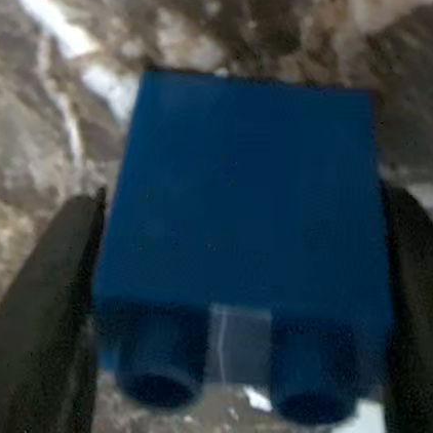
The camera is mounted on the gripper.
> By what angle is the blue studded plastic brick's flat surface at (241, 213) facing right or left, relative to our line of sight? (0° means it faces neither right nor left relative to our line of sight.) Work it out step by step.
Normal (right, down, forward): x=0.02, y=-0.47, z=-0.88
Result: Right by 3 degrees
